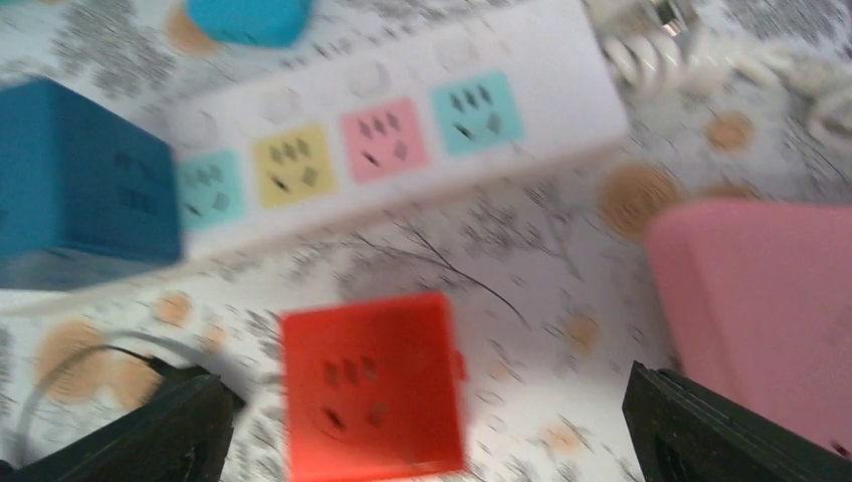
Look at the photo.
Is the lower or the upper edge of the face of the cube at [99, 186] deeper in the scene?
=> upper
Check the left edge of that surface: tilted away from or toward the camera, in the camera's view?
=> toward
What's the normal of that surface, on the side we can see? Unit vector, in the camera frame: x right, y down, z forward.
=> (0.97, -0.24, -0.10)
